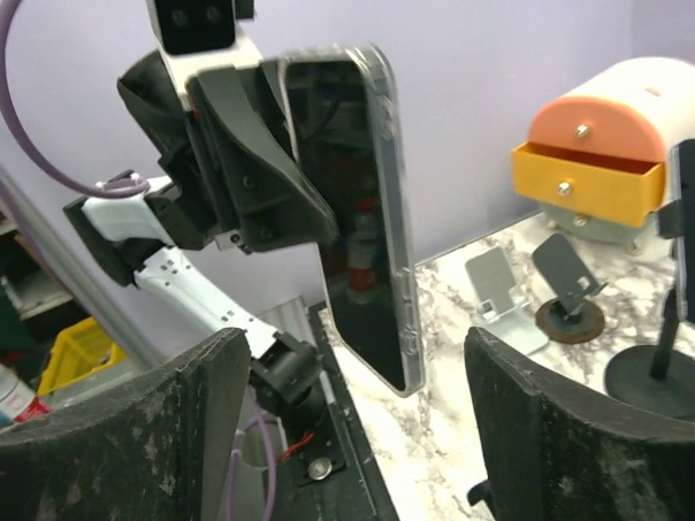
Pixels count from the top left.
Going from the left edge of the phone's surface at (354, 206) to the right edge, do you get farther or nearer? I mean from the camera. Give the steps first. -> Normal (right, down, forward): x=-0.84, y=0.33, z=-0.43
Result: nearer
